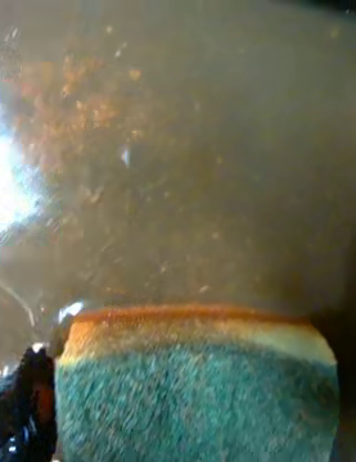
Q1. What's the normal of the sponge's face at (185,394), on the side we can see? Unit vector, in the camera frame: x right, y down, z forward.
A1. (0.03, 0.00, -1.00)

